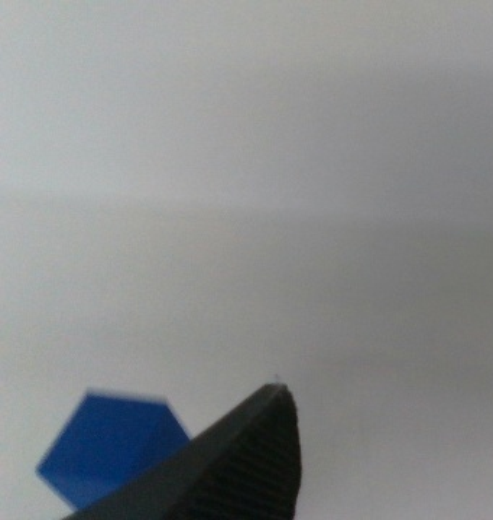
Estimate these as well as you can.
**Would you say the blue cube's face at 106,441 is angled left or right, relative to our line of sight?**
Left.

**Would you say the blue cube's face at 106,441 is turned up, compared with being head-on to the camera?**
Yes.

